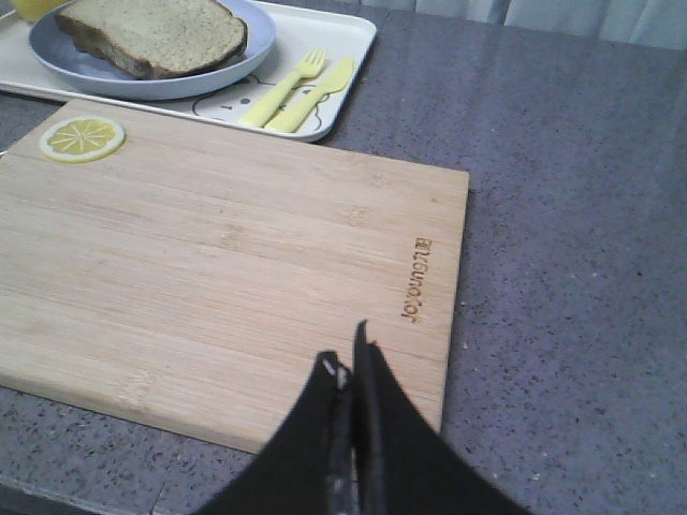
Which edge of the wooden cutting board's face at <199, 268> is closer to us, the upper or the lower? lower
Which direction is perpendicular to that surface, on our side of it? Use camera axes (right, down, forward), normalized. (0.06, -0.70, -0.71)
